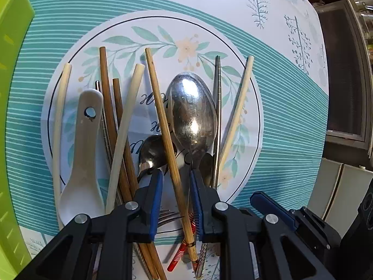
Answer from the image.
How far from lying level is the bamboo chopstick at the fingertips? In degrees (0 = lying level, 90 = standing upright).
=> 6 deg
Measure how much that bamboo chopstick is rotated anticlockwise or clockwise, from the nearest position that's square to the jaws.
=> 13 deg anticlockwise
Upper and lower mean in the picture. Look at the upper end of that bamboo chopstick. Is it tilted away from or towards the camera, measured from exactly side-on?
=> towards
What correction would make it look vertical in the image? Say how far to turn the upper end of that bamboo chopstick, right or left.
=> turn it 13 deg right
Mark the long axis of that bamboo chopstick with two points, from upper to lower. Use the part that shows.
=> (x=147, y=47) and (x=197, y=268)
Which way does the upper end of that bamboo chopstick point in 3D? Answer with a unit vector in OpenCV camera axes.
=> (-0.20, -0.97, -0.15)
